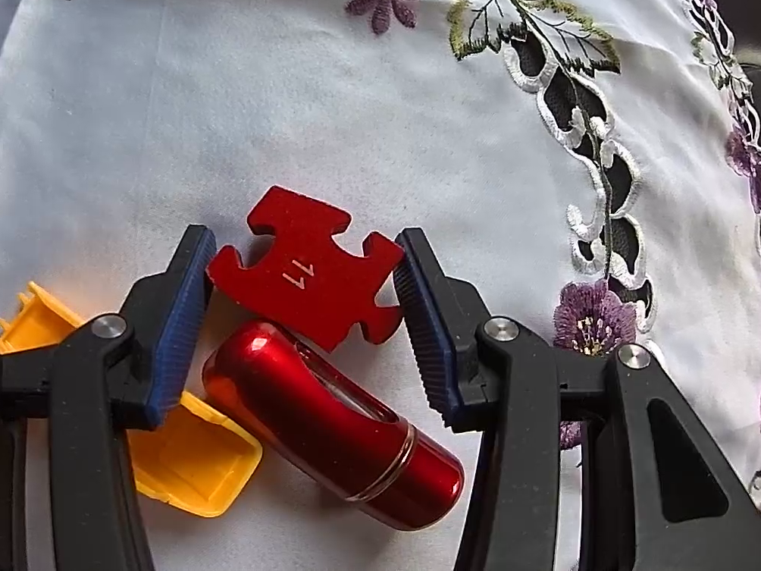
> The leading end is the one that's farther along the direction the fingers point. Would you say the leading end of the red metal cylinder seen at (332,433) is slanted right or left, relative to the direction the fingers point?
Left.
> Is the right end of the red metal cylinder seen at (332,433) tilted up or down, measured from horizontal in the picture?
Down.
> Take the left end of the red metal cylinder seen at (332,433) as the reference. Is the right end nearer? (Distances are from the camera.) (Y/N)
N
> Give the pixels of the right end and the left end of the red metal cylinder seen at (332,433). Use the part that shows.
(450,509) and (222,344)
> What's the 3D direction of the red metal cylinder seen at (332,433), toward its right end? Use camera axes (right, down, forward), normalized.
x=0.77, y=0.63, z=0.10
